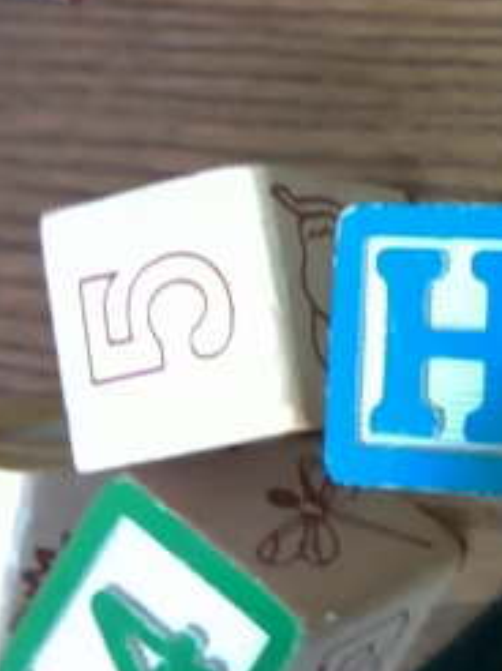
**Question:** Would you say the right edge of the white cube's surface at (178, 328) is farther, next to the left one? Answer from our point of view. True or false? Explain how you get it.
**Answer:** Normal (right, down, forward): (-0.69, 0.00, -0.73)
Result: false

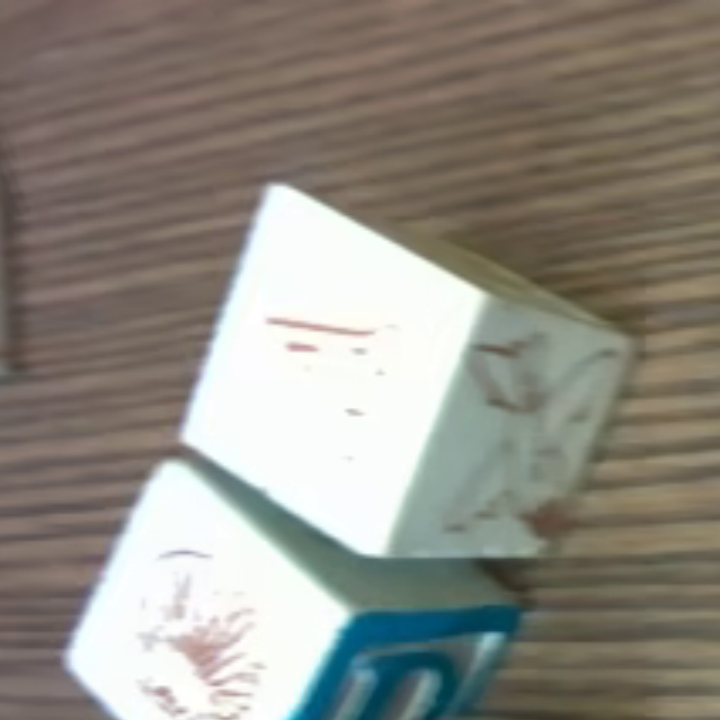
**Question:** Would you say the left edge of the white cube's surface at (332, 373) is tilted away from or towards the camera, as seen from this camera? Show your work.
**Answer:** Normal (right, down, forward): (-0.69, -0.13, -0.71)
Result: away

